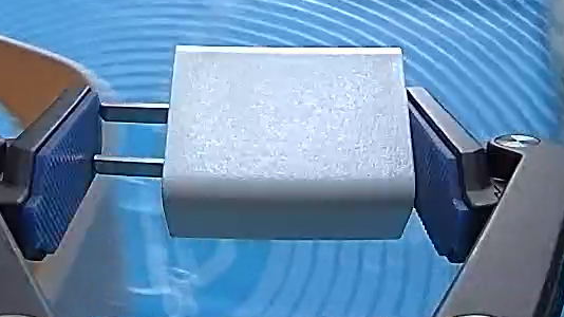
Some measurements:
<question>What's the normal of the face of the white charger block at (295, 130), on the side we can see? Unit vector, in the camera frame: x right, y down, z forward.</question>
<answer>(-0.03, -0.54, -0.84)</answer>
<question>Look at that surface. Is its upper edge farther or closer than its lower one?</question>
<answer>farther</answer>
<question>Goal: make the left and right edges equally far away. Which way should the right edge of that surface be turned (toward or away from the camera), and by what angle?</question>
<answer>turn it away from the camera by 1°</answer>
